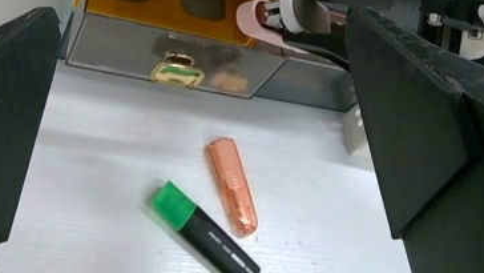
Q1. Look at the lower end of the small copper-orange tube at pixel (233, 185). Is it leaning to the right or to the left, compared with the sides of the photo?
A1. To the right.

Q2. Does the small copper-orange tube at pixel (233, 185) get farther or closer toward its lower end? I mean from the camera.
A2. Closer.

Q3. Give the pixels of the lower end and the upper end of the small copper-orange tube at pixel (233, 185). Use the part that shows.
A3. (248, 235) and (218, 139)

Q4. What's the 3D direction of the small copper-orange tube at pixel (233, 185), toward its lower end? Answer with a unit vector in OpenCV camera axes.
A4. x=0.32, y=0.92, z=-0.24

